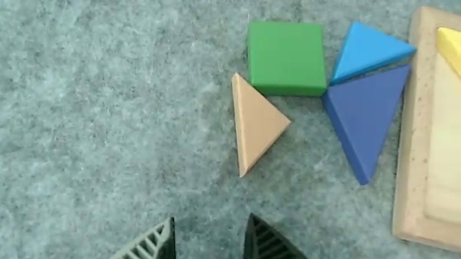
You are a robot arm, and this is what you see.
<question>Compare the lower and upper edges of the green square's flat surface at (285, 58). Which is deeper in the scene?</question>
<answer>the upper edge</answer>
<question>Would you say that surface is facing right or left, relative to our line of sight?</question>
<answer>right</answer>
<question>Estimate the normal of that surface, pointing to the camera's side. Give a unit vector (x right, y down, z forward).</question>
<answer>[0.12, -0.39, -0.91]</answer>
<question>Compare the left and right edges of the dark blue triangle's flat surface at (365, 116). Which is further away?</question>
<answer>the right edge</answer>
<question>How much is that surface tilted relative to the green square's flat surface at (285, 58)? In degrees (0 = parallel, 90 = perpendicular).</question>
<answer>1 degree</answer>
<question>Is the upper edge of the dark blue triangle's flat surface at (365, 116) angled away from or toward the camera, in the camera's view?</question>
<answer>away from the camera</answer>
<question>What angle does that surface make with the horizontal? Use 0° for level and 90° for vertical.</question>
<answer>1 degree</answer>
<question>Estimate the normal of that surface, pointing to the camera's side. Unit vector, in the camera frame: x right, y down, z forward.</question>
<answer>[0.13, -0.39, -0.91]</answer>
